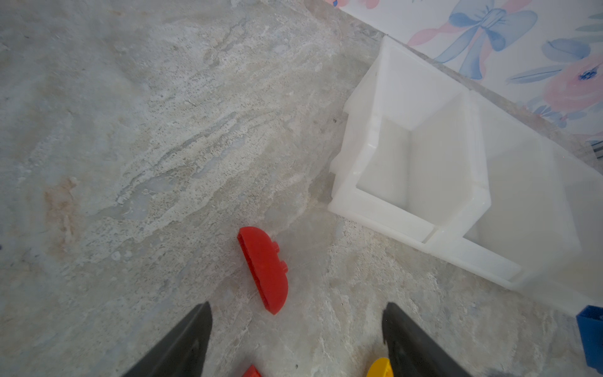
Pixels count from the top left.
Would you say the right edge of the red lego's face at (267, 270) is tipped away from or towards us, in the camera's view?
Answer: away
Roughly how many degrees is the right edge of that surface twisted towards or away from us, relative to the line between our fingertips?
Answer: 17° away
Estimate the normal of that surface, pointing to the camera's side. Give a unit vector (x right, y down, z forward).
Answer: x=0.31, y=-0.33, z=-0.89
